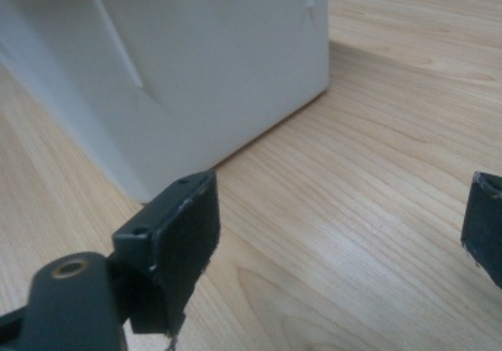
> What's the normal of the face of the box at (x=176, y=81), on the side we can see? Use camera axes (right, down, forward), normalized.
[0.62, 0.47, -0.63]
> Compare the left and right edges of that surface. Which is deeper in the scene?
the right edge
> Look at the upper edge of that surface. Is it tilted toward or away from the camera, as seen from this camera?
toward the camera
